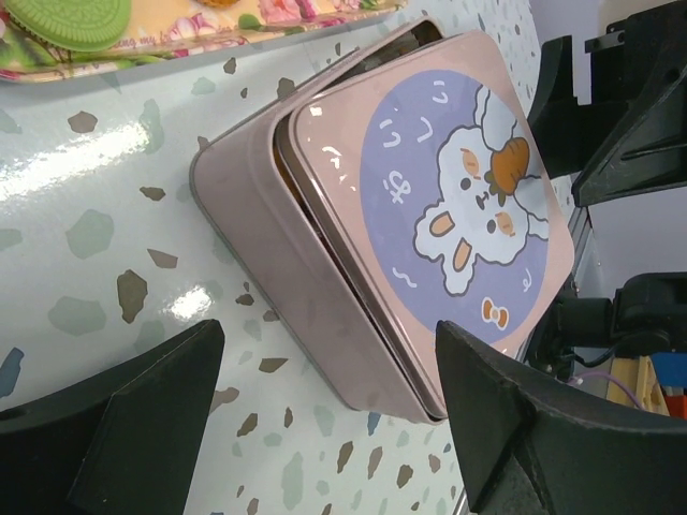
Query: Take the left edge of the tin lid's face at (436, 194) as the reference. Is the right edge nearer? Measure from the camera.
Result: no
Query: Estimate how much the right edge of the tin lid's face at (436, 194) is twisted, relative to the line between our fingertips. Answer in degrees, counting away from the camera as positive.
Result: 38
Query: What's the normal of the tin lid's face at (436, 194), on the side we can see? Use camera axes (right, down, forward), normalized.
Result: x=0.62, y=-0.12, z=-0.78
